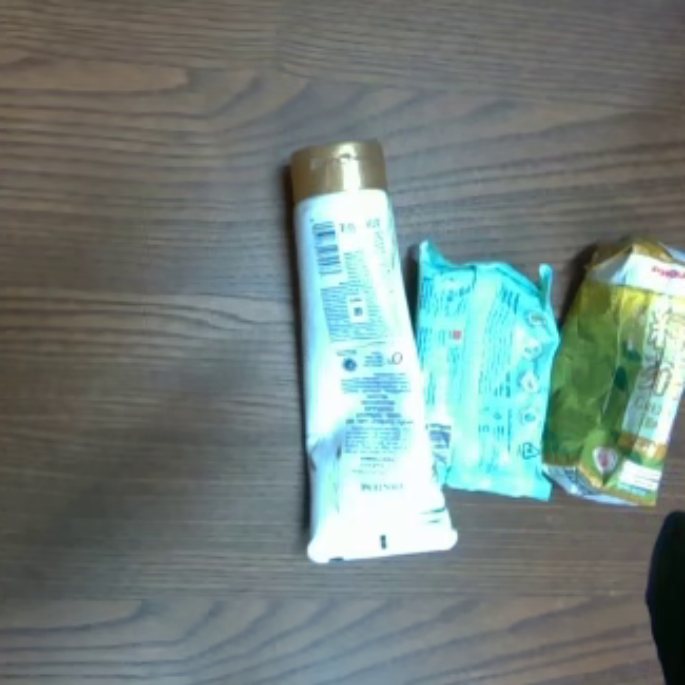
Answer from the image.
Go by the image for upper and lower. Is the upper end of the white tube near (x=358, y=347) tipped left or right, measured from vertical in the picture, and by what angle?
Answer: 5 deg left
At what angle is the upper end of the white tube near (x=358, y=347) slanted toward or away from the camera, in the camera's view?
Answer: 10 deg toward
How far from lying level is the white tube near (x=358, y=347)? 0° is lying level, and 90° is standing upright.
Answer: 6 deg
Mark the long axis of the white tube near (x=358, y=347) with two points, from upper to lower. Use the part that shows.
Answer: (x=339, y=143) and (x=377, y=558)
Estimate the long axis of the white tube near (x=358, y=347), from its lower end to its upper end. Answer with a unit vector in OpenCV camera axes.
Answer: x=-0.09, y=-0.98, z=-0.15
